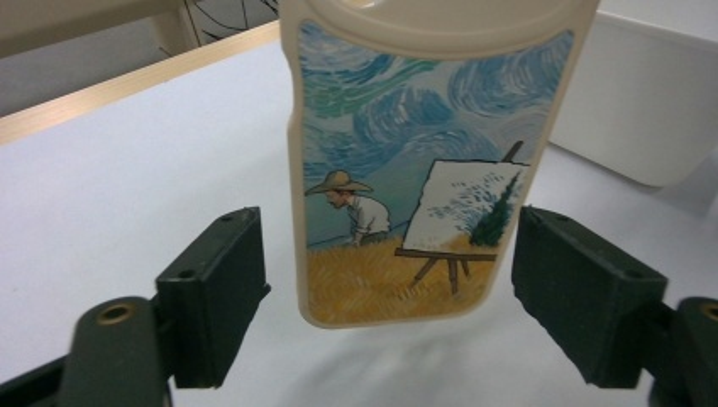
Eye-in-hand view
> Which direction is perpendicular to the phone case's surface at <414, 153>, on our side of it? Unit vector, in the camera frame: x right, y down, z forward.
x=0.15, y=0.53, z=-0.83
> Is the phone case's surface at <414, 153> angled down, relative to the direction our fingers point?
Yes
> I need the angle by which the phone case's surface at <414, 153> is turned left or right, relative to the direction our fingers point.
9 degrees right
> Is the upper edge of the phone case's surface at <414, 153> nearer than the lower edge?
Yes
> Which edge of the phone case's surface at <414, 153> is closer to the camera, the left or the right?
Left
